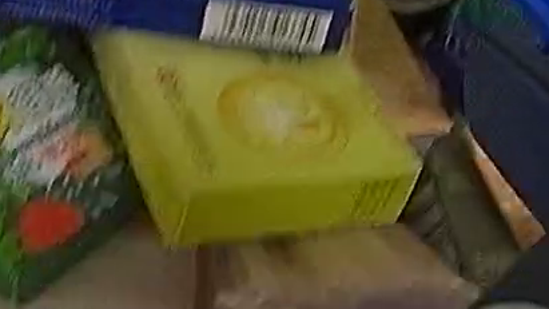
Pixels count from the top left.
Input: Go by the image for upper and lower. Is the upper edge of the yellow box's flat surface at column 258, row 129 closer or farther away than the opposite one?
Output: farther away
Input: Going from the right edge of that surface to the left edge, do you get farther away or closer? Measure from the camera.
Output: closer
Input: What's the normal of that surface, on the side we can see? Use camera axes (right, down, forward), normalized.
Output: (0.30, -0.63, -0.71)
